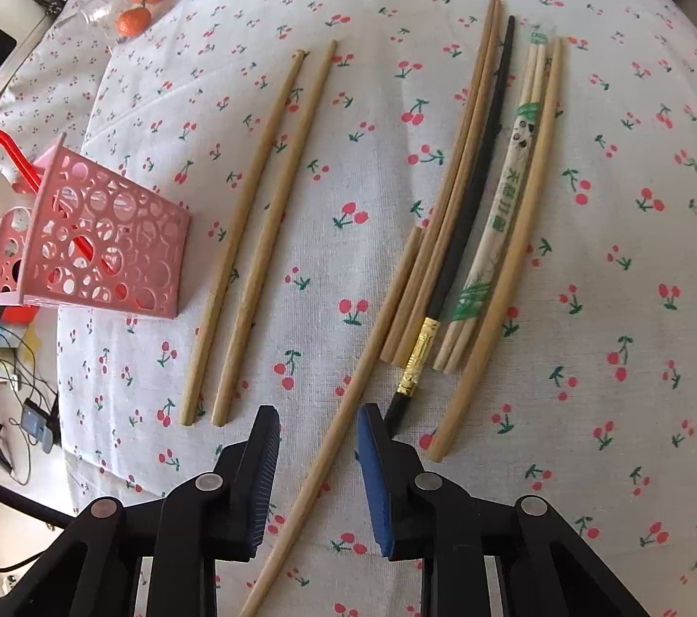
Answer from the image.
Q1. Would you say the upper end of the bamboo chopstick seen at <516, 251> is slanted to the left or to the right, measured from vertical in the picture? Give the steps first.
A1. Ends: upper <555, 35>; lower <429, 459>
Result: Right

